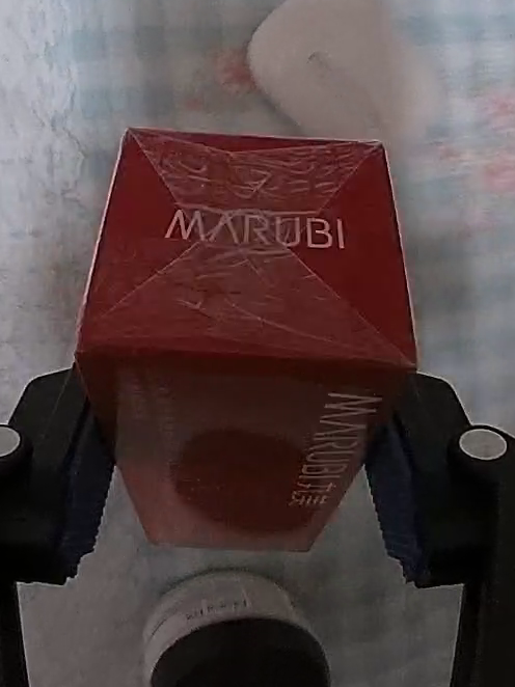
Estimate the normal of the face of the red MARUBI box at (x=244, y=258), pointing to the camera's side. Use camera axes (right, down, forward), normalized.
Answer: (0.07, -0.53, -0.85)
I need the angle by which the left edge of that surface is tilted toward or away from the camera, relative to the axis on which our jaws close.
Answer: 2 degrees toward
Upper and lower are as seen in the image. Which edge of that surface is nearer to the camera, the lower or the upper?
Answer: lower
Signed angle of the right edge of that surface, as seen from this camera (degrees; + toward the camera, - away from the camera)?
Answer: -4
